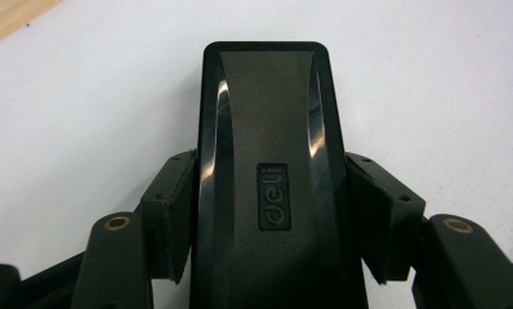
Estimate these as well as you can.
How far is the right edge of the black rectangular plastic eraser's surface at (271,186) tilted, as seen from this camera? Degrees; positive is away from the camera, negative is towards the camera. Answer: 6
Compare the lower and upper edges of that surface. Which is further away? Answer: upper
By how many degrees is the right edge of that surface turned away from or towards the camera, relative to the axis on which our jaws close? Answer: 0 degrees
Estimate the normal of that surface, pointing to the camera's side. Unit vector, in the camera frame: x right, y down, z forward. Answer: (0.04, -0.33, -0.94)
